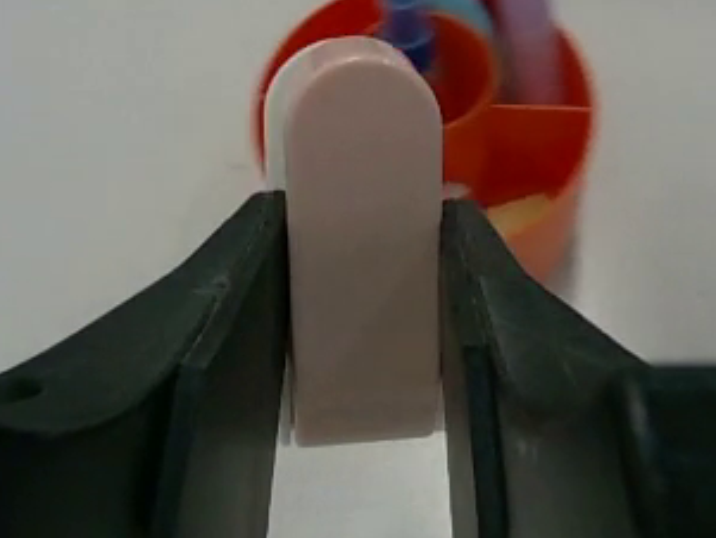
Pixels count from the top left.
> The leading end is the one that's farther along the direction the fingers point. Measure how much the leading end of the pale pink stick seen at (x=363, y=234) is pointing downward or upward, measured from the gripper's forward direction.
up by 50 degrees
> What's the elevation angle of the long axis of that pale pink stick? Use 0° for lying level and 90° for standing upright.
45 degrees
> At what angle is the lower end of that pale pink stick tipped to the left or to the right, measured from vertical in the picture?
right by 2 degrees
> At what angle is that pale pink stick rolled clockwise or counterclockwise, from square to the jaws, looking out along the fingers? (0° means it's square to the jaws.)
CCW by 2 degrees
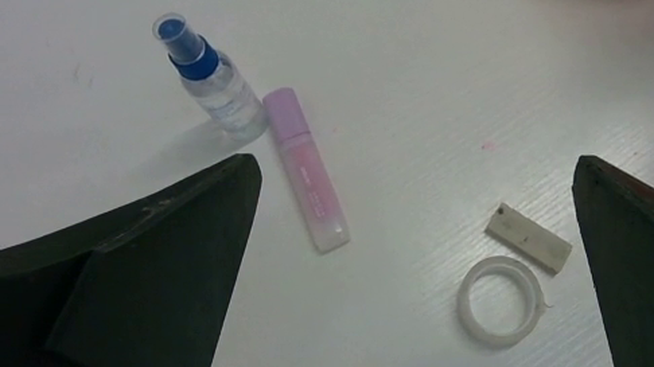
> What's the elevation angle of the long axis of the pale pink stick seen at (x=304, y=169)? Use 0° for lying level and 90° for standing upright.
3 degrees
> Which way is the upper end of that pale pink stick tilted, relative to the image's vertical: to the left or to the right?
left
